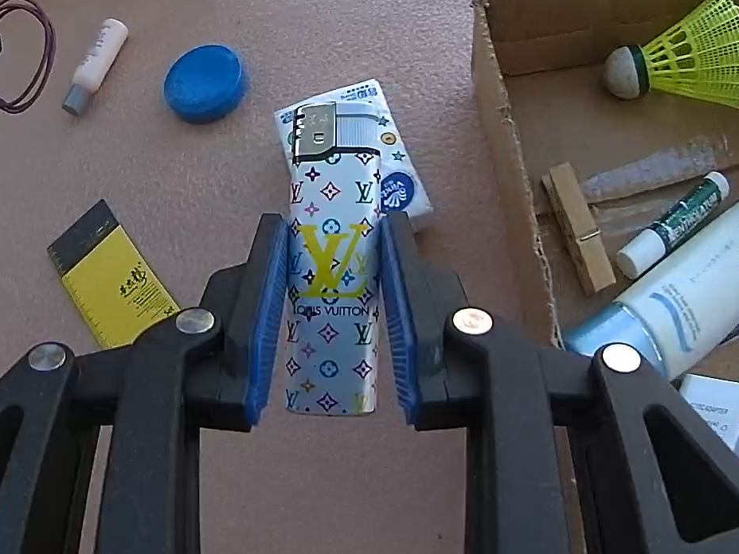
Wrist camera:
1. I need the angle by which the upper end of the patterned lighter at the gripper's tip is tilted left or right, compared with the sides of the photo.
0°
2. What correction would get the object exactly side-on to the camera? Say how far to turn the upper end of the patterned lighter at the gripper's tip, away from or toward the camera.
turn it 3° toward the camera
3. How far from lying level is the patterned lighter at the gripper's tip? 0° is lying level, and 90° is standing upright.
12°
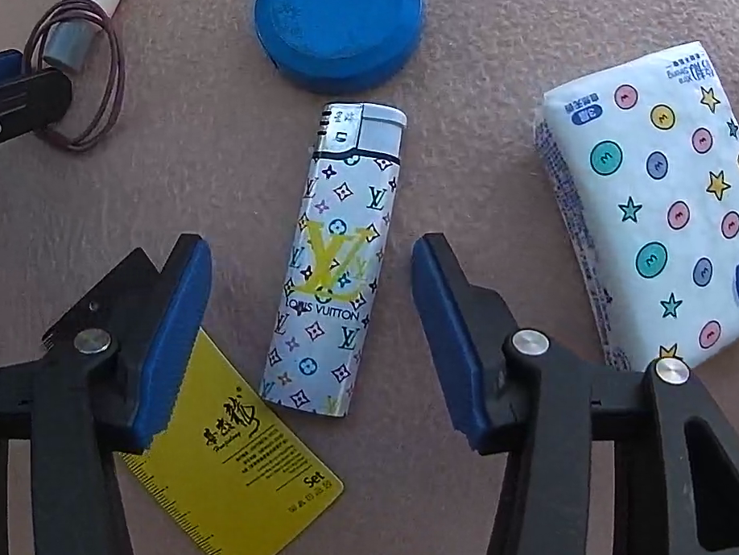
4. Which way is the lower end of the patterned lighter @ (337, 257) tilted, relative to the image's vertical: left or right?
left
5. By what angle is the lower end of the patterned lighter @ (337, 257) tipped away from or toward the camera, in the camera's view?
3° toward
